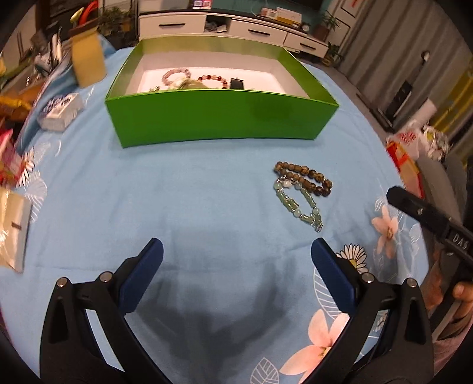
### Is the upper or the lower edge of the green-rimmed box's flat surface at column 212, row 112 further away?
lower

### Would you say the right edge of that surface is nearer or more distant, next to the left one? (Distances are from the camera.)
more distant

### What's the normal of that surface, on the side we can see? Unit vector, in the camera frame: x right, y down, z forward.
x=0.22, y=0.90, z=-0.39

